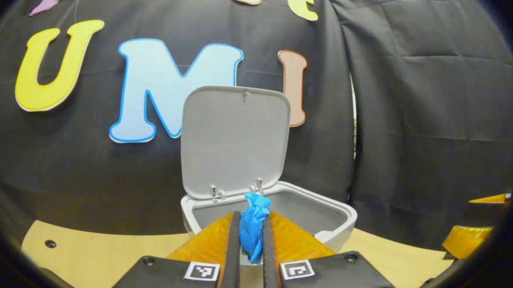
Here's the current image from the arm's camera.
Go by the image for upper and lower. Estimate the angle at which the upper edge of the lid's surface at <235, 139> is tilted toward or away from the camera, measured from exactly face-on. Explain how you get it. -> Normal (right, down, forward): (0.55, 0.15, -0.82)
Result: toward by 8°
